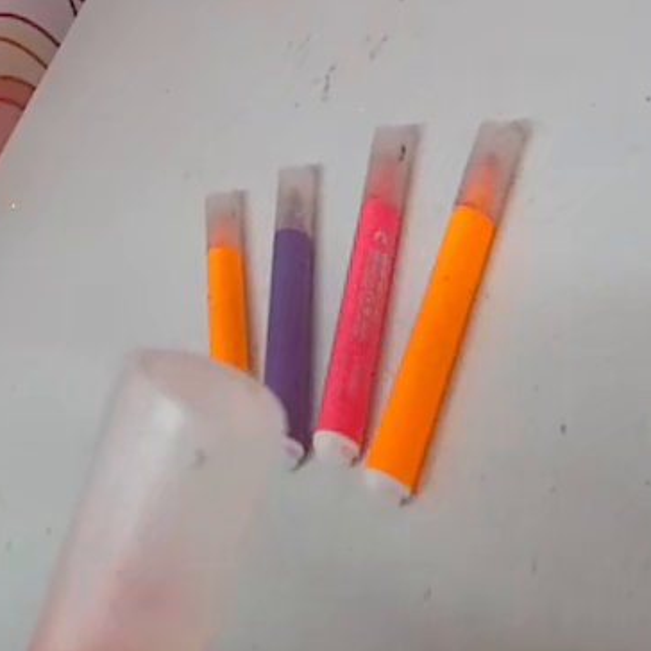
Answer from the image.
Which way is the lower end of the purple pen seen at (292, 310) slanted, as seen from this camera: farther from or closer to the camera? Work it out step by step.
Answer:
Ends: lower (291, 459); upper (294, 166)
Axis, upper to lower (right, down, forward): [0.00, 0.75, -0.66]
Result: closer
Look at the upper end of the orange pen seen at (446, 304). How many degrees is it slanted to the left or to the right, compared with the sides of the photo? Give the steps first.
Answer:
Ends: upper (506, 118); lower (385, 494)
Result: right by 18°
